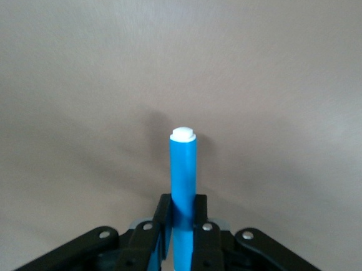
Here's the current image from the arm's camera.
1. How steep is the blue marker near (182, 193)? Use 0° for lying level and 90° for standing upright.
6 deg
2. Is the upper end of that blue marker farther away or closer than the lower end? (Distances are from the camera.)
Closer
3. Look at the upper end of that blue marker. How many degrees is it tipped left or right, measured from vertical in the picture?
0 deg
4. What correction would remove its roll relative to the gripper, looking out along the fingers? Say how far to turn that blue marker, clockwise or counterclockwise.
Turn it counterclockwise by 2 deg
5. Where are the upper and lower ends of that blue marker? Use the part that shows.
(182, 127) and (182, 270)
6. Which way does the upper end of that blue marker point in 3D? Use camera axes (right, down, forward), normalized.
[0.00, -0.94, -0.33]
